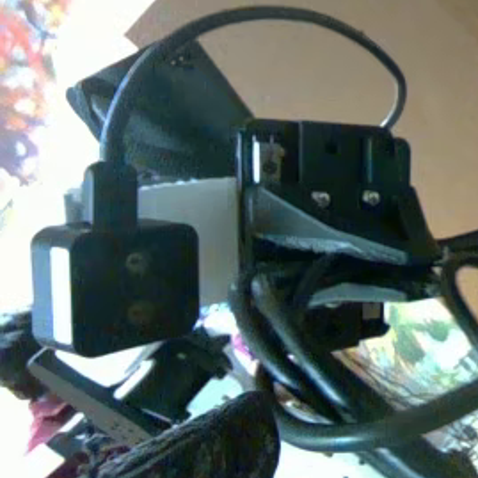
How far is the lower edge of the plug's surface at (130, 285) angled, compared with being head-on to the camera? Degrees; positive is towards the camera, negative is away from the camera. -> -4
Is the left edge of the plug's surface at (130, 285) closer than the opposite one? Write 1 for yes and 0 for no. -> 1
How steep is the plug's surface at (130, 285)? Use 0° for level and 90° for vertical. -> 61°
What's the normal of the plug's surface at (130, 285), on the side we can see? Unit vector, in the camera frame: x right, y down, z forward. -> [0.55, 0.02, -0.83]
